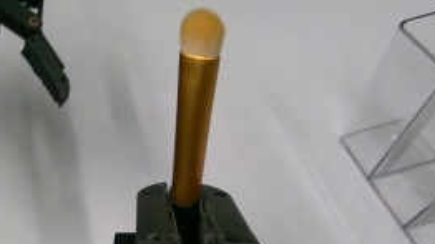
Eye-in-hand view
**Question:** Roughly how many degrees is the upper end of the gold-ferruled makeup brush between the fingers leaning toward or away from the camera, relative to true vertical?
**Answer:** away from the camera by 28°

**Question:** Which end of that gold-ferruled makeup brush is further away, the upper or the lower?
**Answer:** the lower end

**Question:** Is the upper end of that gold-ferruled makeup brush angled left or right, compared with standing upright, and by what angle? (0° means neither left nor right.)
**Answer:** right by 7°

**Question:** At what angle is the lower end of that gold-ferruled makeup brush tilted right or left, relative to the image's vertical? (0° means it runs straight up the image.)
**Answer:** left by 6°

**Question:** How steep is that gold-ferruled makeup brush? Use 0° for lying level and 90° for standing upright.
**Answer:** 62°

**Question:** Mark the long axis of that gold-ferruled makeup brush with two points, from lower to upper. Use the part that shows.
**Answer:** (184, 206) and (206, 9)

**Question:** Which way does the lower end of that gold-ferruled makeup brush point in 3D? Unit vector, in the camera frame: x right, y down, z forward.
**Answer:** [-0.12, 0.92, 0.36]

